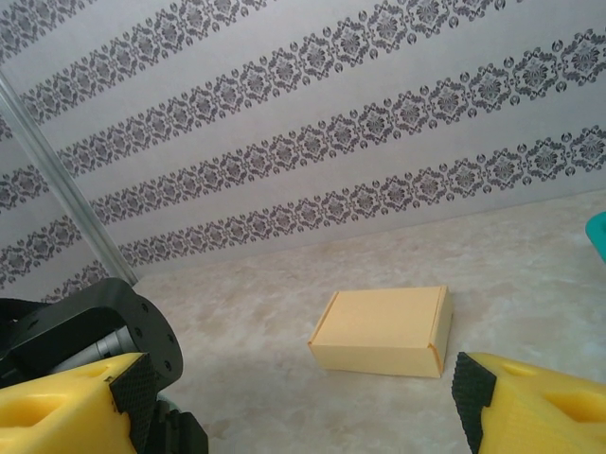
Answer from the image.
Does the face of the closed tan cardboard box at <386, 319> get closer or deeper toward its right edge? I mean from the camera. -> closer
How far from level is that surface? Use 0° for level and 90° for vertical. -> 1 degree
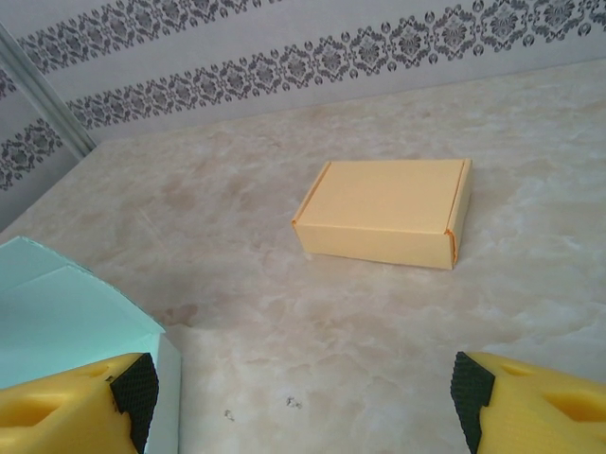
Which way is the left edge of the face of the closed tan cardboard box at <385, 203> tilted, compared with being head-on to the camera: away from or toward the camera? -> away from the camera
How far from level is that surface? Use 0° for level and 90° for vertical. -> 1 degree
